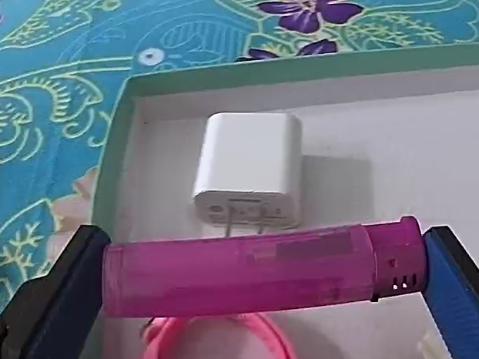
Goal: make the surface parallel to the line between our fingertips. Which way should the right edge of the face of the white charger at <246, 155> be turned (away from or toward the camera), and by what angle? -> Turn it 3° away from the camera.
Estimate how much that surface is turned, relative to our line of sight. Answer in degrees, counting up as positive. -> 38
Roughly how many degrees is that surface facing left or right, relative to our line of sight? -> 5° left.
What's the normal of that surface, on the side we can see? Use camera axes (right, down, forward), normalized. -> [-0.09, -0.58, -0.81]
